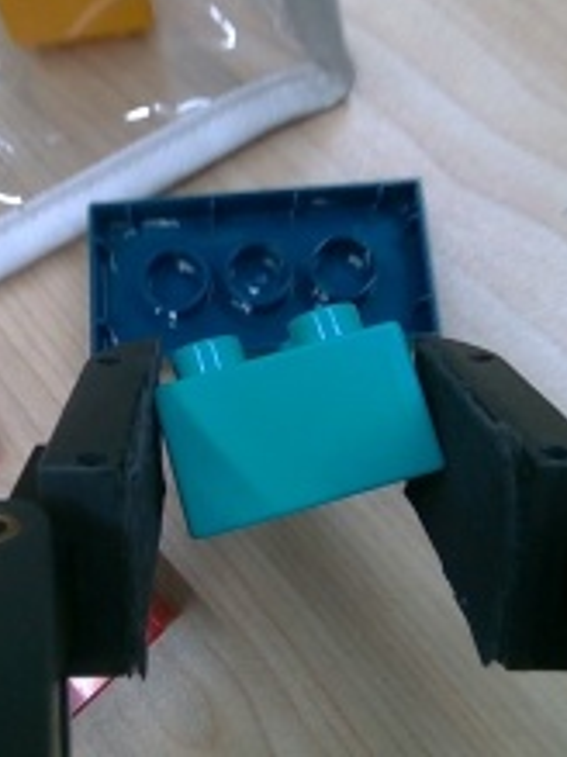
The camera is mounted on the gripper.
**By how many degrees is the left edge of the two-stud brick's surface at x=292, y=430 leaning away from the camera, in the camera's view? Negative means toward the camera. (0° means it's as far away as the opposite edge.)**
-5

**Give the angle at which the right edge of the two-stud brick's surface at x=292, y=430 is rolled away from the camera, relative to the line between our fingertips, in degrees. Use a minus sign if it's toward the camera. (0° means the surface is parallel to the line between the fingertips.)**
-1

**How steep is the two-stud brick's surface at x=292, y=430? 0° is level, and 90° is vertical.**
6 deg

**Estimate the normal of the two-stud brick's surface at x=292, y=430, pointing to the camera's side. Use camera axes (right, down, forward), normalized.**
x=0.07, y=-0.09, z=-0.99

